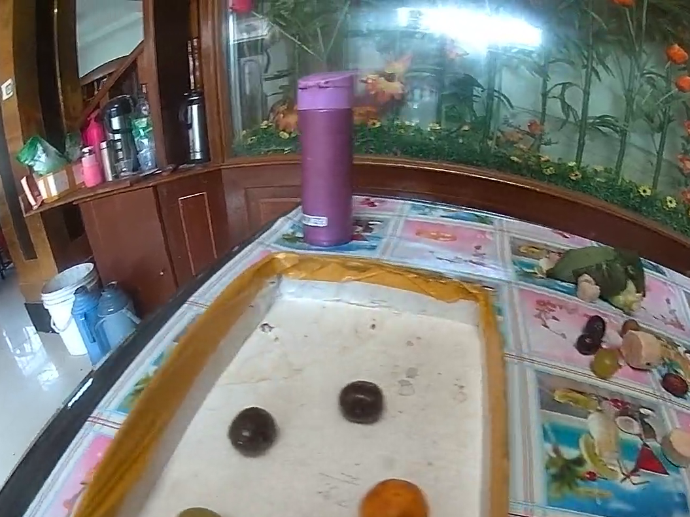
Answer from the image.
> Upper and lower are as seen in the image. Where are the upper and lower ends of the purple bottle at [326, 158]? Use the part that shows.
[323, 72] and [329, 246]
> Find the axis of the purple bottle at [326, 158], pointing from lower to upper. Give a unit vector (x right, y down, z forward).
x=-0.02, y=-0.92, z=-0.38
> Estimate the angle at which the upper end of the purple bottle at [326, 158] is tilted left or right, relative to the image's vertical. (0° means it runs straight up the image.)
2 deg left
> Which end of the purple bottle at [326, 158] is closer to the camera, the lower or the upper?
the upper end
